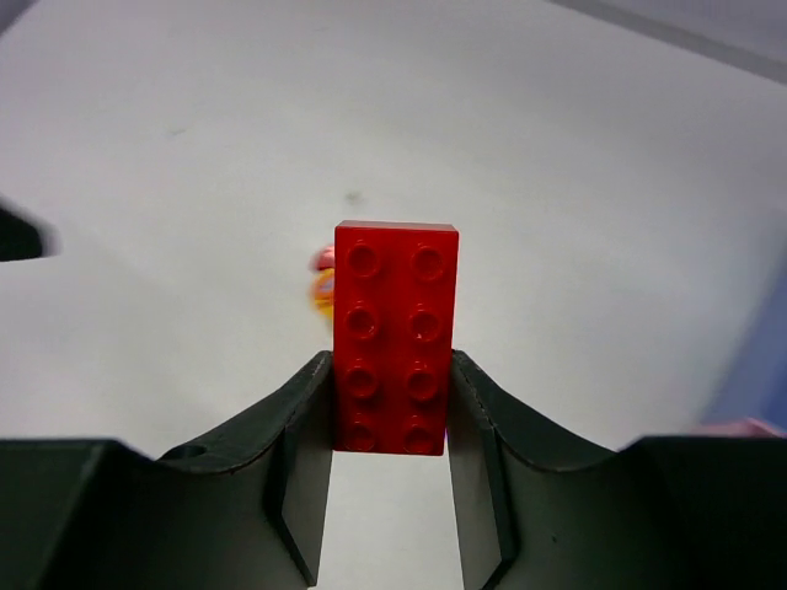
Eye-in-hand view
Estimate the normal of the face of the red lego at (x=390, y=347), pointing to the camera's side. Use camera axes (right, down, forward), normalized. x=-0.01, y=0.18, z=-0.98
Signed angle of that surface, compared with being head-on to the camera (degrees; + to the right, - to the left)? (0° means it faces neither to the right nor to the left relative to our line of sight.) -1
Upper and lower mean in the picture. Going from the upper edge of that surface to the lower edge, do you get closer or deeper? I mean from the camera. deeper
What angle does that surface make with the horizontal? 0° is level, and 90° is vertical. 30°
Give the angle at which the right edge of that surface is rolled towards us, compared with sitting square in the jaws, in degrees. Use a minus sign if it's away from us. 0
